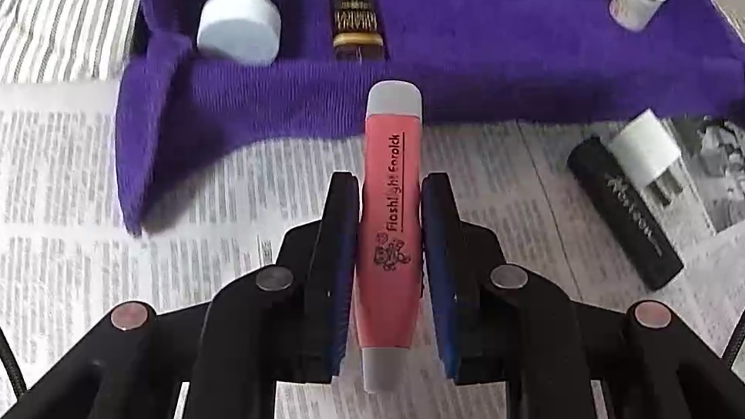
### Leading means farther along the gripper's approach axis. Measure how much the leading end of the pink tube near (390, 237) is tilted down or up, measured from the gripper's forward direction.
Up by 47°.

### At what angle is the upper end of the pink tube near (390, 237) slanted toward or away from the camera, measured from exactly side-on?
Away from the camera by 7°.

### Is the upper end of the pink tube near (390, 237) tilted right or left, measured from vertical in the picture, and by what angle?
Right by 3°.

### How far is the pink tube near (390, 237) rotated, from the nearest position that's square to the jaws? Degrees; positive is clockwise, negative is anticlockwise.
3

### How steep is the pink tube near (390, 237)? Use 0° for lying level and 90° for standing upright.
12°.

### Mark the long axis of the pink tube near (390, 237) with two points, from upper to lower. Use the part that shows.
(397, 81) and (383, 392)

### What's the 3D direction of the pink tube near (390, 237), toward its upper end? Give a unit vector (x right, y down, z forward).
x=0.05, y=-0.98, z=0.17

